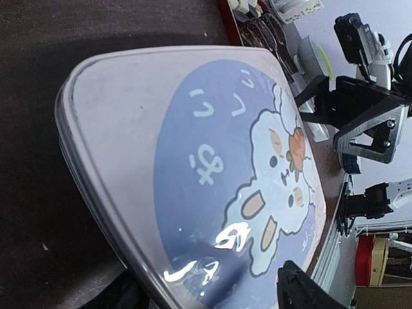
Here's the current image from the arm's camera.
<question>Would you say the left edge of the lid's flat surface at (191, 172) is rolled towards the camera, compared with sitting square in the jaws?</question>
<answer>yes</answer>
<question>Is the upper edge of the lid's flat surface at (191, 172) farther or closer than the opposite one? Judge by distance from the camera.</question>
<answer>farther</answer>
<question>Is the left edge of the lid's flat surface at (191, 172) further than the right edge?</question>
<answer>no</answer>
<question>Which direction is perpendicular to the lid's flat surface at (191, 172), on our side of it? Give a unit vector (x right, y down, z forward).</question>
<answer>[0.65, -0.20, -0.74]</answer>
